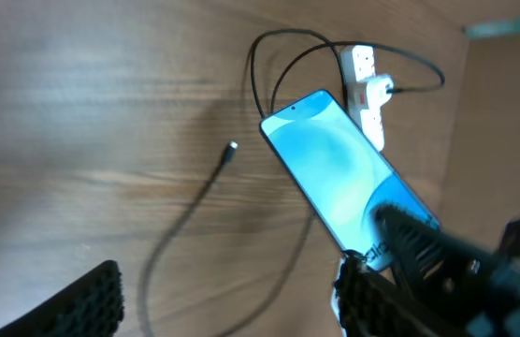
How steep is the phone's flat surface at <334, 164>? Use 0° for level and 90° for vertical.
49 deg.

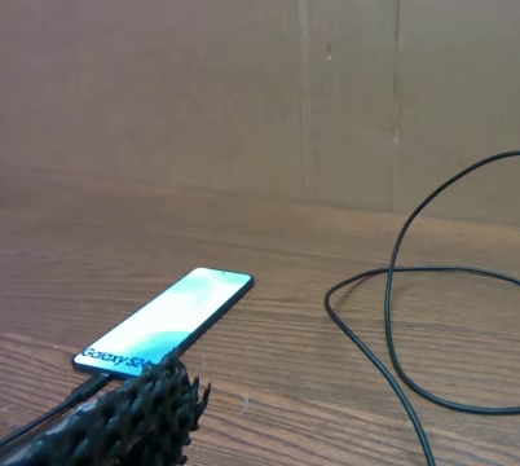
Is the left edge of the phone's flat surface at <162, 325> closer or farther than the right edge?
Farther.

